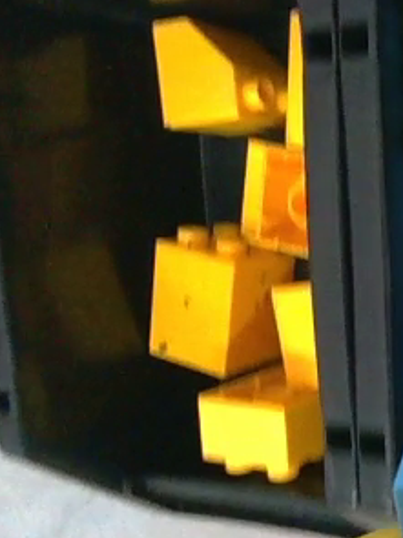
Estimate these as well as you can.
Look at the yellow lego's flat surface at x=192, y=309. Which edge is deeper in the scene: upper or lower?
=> lower
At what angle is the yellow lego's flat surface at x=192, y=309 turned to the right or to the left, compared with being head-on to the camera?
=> 42 degrees left
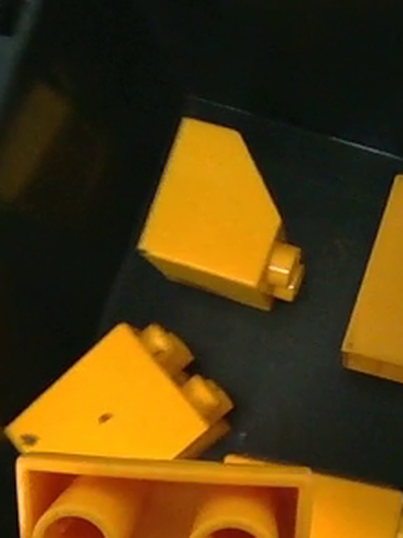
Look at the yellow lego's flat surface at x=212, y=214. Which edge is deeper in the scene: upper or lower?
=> upper
